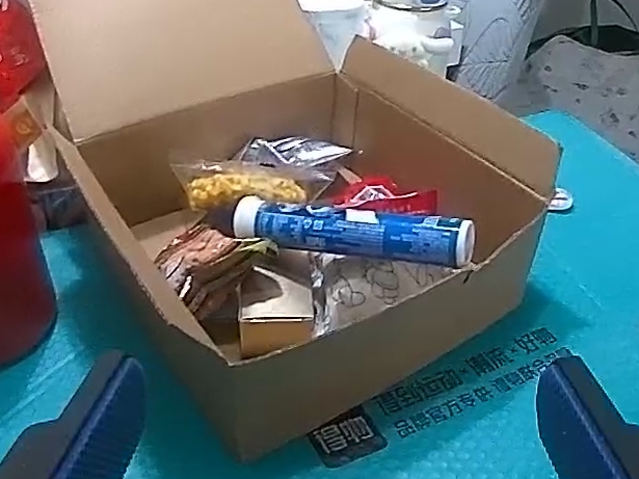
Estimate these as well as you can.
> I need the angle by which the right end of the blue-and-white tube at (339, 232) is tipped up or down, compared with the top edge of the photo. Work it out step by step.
Ends: right (474, 247); left (203, 216)
Result: 6° down
